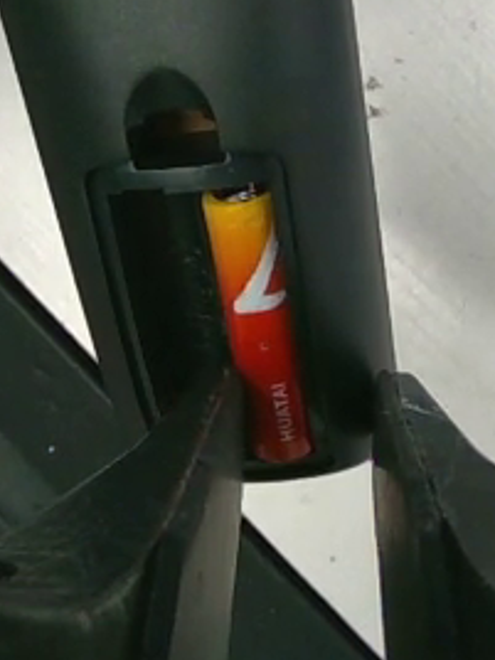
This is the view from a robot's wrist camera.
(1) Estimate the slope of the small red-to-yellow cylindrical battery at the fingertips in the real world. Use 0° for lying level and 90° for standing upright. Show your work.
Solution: Ends: upper (230, 189); lower (288, 461)
Axis, lower to upper (right, down, forward): [-0.19, -0.87, -0.46]
Up: [-0.28, 0.26, -0.92]
Result: 15 deg
